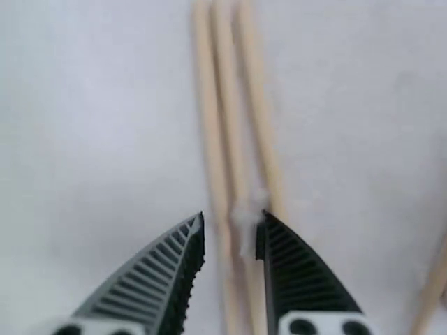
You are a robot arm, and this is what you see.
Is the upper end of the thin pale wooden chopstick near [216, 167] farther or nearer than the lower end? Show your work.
Ends: upper [197, 0]; lower [234, 334]
Axis, lower to upper (right, down, forward): [-0.10, -0.95, -0.28]
Result: nearer
